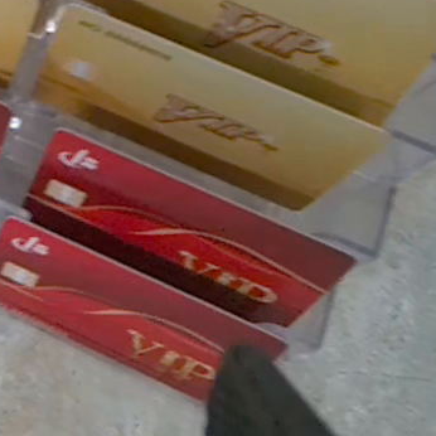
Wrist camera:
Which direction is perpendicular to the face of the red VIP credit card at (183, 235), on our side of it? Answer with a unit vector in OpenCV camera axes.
x=-0.13, y=0.81, z=-0.57
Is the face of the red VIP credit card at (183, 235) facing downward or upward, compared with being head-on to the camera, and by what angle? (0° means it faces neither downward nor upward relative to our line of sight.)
56 degrees down
